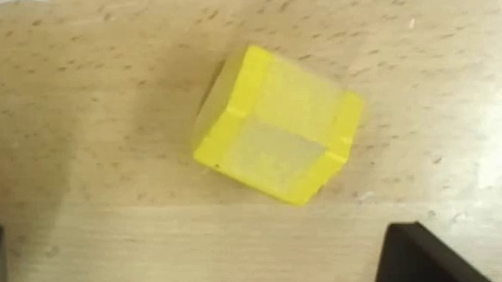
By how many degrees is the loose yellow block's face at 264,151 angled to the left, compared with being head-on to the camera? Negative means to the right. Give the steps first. Normal (right, down, forward): [-0.11, 0.64, -0.76]
Result: 8
